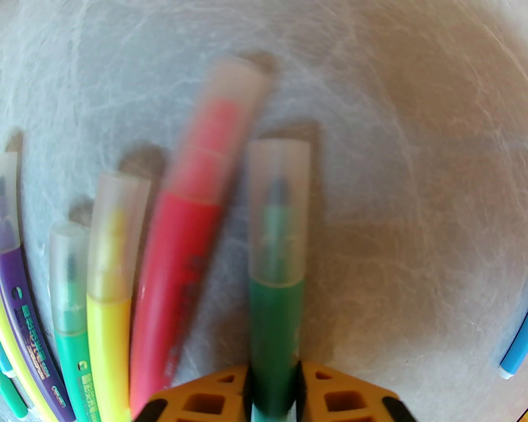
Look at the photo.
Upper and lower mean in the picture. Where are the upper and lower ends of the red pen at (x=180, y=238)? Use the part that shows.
(x=244, y=60) and (x=145, y=420)
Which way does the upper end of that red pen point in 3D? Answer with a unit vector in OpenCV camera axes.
x=0.31, y=-0.95, z=-0.01
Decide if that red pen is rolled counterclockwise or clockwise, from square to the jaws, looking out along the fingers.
clockwise
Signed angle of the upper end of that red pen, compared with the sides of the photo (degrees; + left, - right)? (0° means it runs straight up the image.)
-15
